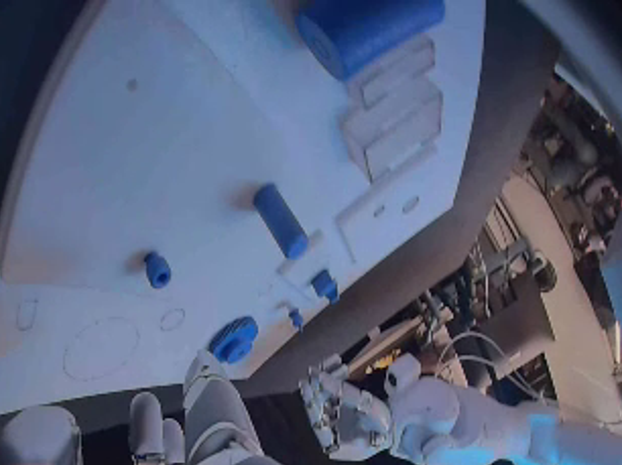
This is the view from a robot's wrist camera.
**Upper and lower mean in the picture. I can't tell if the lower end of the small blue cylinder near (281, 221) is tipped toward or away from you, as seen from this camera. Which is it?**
toward me

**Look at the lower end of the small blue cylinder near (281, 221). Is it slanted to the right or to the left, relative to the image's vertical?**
to the right

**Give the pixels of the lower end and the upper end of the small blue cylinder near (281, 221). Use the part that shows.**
(300, 255) and (260, 188)

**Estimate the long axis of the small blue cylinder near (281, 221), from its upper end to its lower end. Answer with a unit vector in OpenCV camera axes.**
(0.50, 0.71, -0.50)

